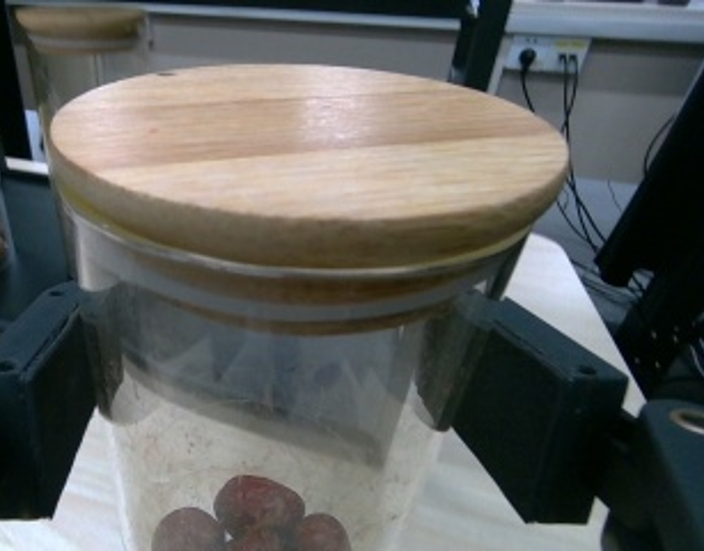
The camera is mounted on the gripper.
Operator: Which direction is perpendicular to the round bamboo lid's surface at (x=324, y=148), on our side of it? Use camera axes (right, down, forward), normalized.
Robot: [0.16, -0.82, -0.55]
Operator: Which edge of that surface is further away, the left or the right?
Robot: the right edge
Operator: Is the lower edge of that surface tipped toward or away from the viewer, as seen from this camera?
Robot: toward the viewer
